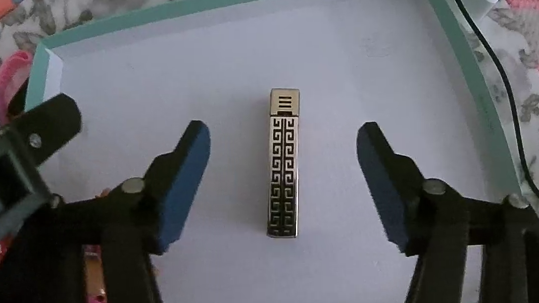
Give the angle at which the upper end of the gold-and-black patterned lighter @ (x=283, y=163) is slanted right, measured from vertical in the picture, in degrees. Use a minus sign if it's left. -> 0
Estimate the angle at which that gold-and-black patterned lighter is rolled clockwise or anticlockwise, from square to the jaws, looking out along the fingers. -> 0 deg
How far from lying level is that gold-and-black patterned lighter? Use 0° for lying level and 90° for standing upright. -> 5 deg
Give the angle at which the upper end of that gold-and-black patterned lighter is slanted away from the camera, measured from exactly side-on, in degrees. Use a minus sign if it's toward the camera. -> 1
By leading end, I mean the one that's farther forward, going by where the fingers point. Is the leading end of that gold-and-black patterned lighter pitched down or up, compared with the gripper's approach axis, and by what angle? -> up by 52 deg
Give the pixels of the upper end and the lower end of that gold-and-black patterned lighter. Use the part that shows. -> (x=283, y=88) and (x=284, y=237)
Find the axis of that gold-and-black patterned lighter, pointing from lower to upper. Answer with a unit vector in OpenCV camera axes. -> (0.00, -1.00, 0.05)
